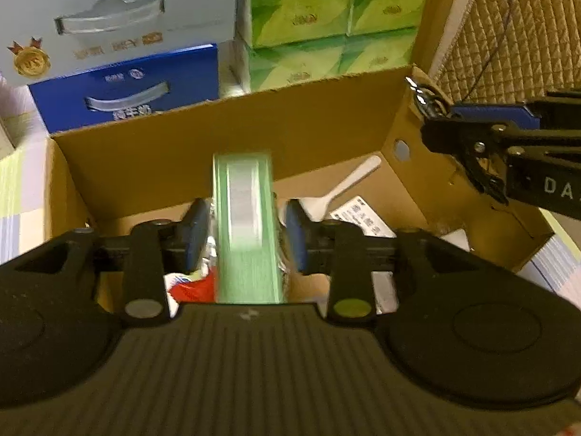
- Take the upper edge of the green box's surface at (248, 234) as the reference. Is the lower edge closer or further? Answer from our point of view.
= closer
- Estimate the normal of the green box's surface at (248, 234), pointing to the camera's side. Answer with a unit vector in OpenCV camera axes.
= (0.11, -0.32, -0.94)
